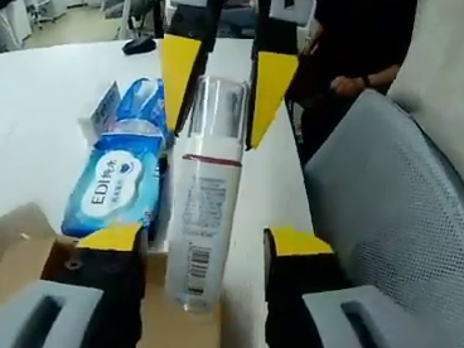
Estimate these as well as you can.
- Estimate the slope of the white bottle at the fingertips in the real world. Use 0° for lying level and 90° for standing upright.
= 42 degrees
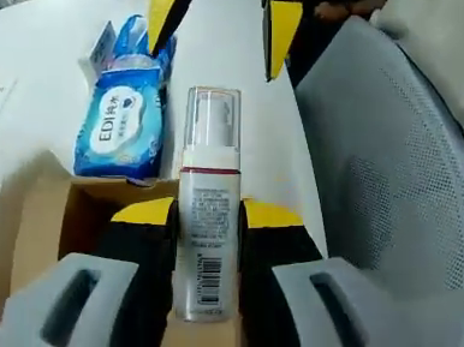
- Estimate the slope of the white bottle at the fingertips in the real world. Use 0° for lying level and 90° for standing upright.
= 18 degrees
